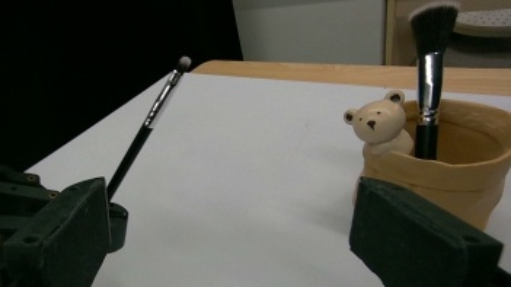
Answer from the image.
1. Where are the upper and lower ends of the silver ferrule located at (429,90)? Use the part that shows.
(430,54) and (428,124)
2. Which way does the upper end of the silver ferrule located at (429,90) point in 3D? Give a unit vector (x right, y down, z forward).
x=-0.01, y=-1.00, z=0.04
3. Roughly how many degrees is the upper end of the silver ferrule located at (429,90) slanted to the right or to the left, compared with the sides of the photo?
right by 2 degrees
